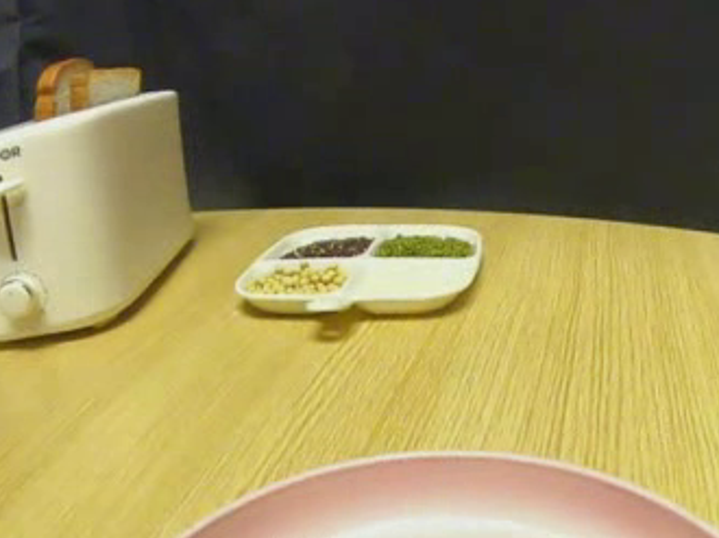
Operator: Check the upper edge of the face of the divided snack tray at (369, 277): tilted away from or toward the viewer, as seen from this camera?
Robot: Away from the viewer
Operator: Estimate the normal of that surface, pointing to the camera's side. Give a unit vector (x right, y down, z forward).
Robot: (-0.07, -0.94, -0.33)
